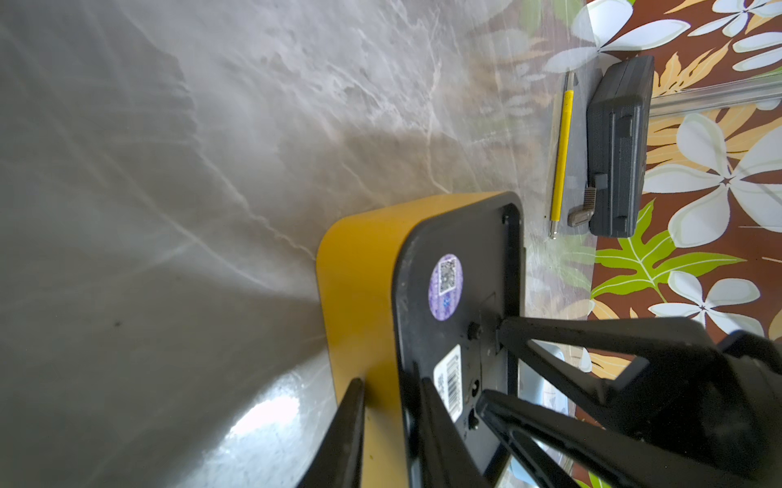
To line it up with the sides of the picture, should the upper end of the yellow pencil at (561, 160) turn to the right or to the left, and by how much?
Turn it 6 deg to the left
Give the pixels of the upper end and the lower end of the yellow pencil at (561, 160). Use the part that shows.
(571, 71) and (553, 238)
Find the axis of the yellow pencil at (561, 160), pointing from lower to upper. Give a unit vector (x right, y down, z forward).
[0.09, -0.99, -0.05]
